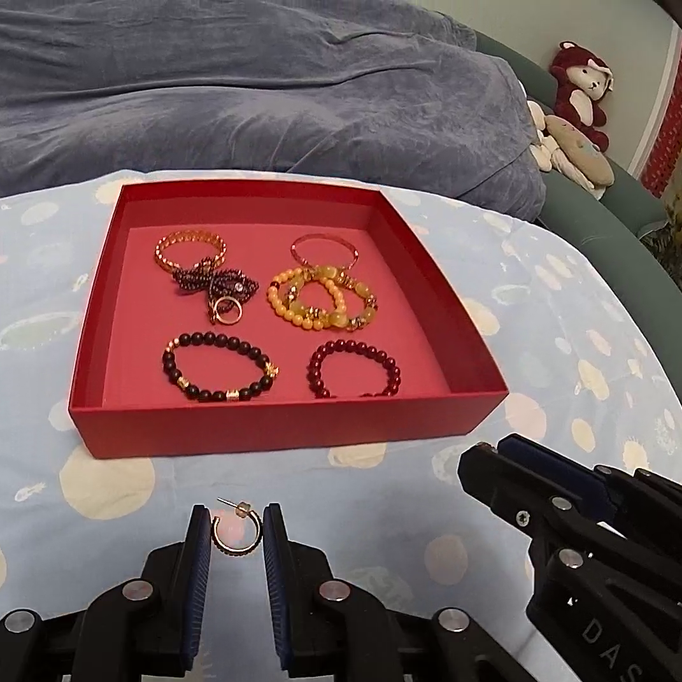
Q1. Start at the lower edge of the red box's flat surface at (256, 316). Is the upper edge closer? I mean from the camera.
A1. no

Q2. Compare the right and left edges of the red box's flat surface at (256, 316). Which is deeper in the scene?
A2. the right edge

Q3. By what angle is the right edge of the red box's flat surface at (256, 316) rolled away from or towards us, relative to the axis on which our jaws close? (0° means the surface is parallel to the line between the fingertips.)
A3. 2 degrees away from us

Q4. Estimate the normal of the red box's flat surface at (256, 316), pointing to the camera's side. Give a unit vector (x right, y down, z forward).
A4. (0.27, -0.67, -0.69)

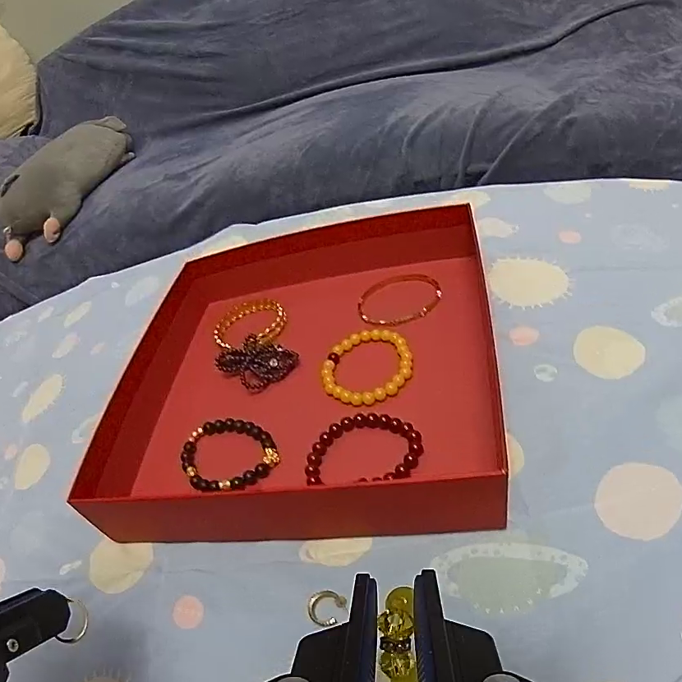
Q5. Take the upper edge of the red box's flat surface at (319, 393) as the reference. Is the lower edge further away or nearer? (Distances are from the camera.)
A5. nearer

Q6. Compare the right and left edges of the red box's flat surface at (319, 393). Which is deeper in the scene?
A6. the left edge

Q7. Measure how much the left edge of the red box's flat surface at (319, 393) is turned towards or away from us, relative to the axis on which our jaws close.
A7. 12 degrees away from us

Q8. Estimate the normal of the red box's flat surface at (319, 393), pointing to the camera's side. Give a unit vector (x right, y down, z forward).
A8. (-0.28, -0.73, -0.62)

